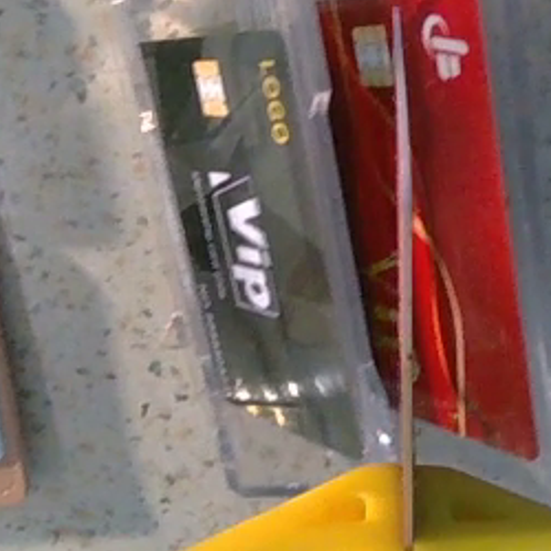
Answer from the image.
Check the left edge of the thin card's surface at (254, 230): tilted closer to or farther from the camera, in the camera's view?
Farther.

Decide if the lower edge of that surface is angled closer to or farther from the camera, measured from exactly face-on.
Farther.

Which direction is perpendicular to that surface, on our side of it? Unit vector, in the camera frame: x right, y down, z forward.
[-0.78, 0.35, -0.52]

